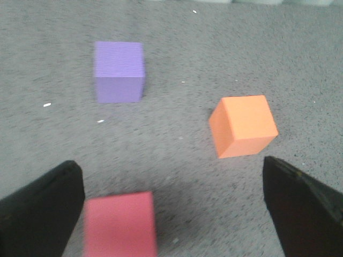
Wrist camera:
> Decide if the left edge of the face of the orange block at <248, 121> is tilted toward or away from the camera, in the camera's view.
toward
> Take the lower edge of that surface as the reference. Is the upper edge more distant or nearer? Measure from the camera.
more distant
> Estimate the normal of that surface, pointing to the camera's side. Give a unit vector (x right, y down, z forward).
[0.17, -0.44, -0.88]
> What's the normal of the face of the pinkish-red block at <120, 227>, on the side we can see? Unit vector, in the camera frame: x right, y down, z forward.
[0.14, -0.43, -0.89]
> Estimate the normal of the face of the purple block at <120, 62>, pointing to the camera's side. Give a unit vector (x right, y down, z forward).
[0.17, -0.46, -0.87]
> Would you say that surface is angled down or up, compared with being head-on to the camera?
up
